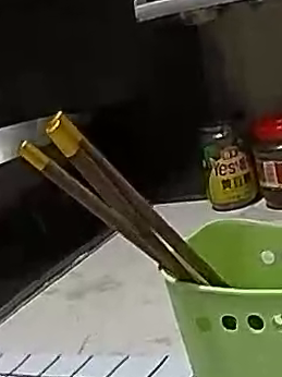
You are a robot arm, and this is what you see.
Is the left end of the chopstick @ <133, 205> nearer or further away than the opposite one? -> nearer
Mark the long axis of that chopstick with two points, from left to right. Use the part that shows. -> <47, 121> and <222, 288>
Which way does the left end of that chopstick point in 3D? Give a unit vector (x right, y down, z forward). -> [-0.60, -0.58, -0.56]
